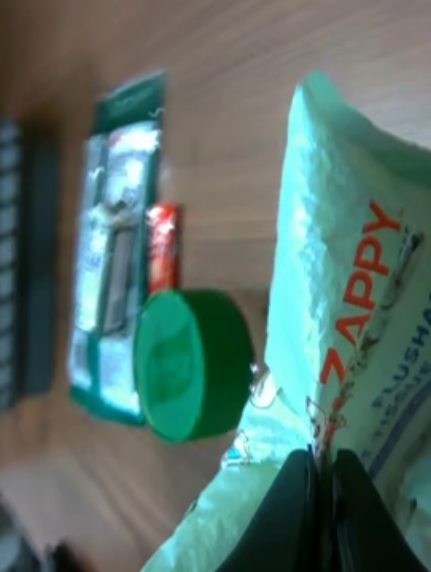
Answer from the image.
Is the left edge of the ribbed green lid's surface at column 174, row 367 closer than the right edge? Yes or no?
No.
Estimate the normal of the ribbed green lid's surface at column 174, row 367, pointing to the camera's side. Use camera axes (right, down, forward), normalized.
x=-0.85, y=-0.01, z=-0.52
